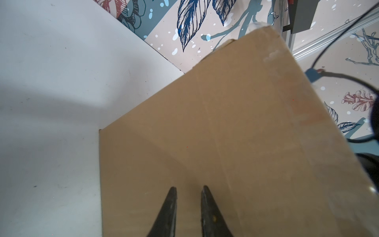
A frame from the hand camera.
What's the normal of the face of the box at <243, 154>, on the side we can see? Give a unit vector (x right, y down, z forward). x=-0.50, y=-0.17, z=-0.85
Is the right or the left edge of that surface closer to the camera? Right
